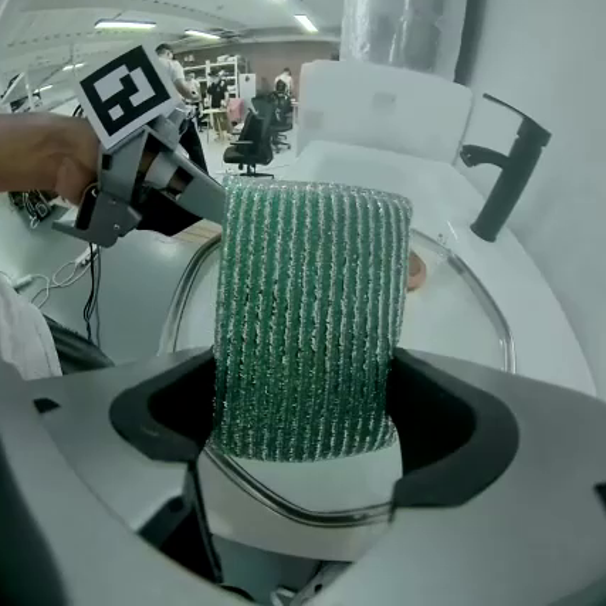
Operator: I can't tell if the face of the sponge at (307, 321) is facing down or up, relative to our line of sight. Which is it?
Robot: Down.
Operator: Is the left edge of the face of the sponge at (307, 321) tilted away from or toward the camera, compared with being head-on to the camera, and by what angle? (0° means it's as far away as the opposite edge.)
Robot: Toward by 5 deg.
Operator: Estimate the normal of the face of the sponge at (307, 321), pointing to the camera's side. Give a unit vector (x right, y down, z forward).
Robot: (0.06, 0.15, -0.99)
